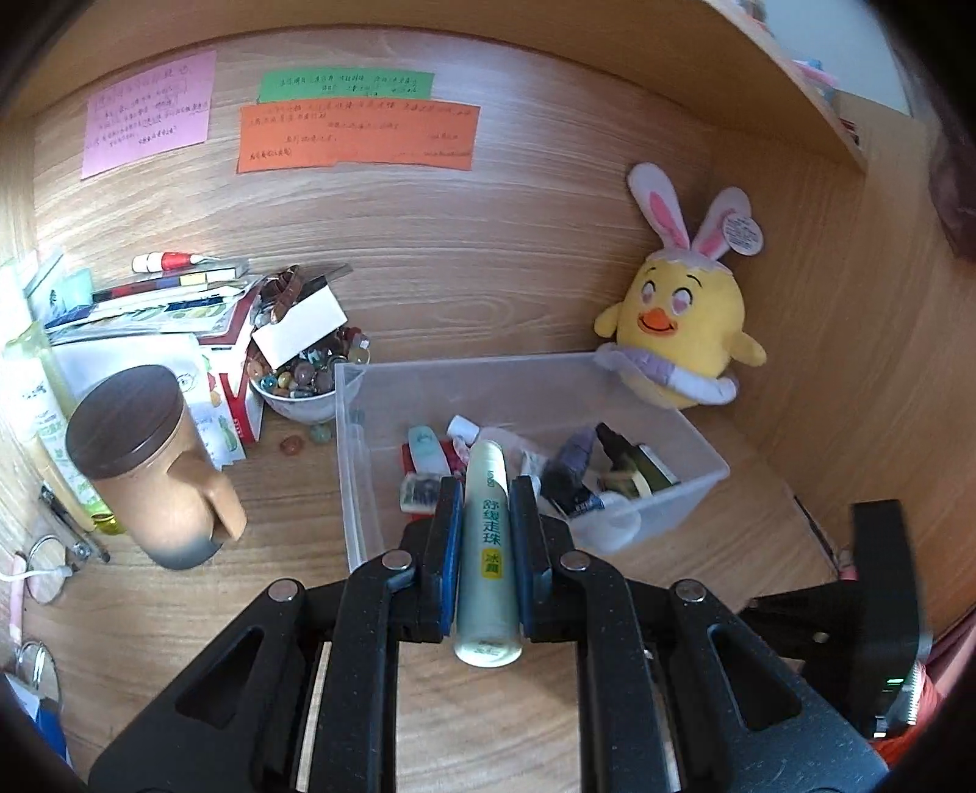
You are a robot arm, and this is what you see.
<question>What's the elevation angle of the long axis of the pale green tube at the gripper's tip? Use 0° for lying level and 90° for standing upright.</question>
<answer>13 degrees.</answer>
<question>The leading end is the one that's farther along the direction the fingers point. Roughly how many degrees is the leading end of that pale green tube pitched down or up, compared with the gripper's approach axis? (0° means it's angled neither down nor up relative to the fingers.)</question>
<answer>9 degrees up.</answer>
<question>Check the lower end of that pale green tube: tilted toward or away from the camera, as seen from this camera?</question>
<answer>Toward.</answer>
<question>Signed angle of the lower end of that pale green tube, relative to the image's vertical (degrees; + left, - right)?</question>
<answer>0</answer>
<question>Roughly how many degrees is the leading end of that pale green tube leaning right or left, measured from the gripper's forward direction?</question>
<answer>0 degrees.</answer>
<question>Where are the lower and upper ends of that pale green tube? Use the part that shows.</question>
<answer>column 486, row 667 and column 487, row 440</answer>
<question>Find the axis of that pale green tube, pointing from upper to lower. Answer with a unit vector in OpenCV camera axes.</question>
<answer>[0.00, 0.42, -0.91]</answer>
